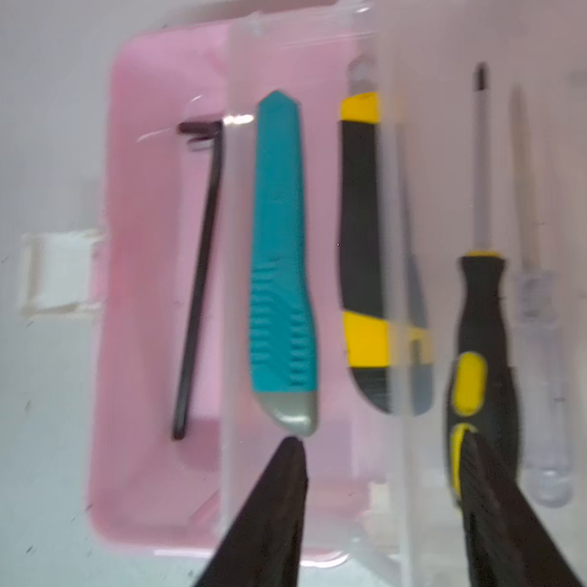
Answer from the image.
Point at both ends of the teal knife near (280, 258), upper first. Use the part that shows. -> (277, 90) and (283, 439)
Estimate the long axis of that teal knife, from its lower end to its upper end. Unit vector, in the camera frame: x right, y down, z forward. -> (-0.04, -1.00, 0.05)
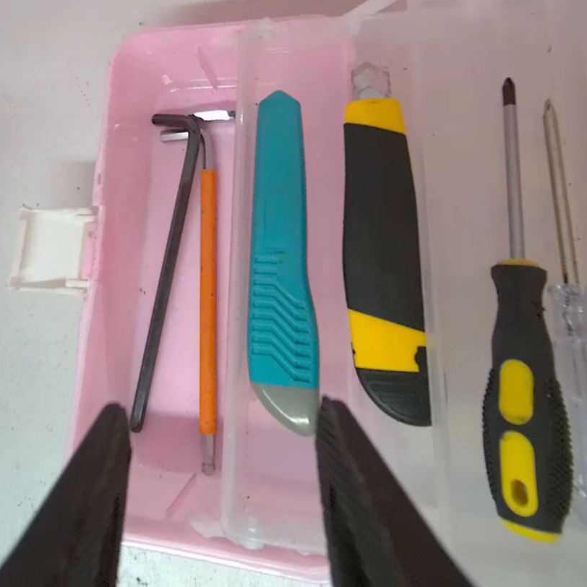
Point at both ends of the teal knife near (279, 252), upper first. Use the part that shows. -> (277, 91) and (282, 435)
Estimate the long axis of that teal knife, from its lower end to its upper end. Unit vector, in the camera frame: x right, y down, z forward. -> (0.00, -1.00, 0.07)
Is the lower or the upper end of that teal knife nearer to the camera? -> Lower
